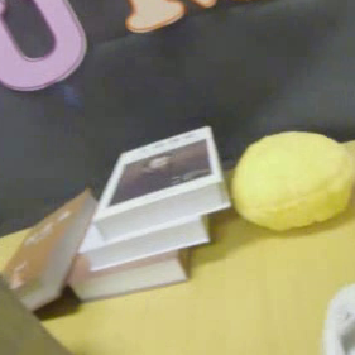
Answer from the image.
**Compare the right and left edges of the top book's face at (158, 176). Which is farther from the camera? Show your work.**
Normal (right, down, forward): [-0.37, -0.86, -0.34]
Result: left

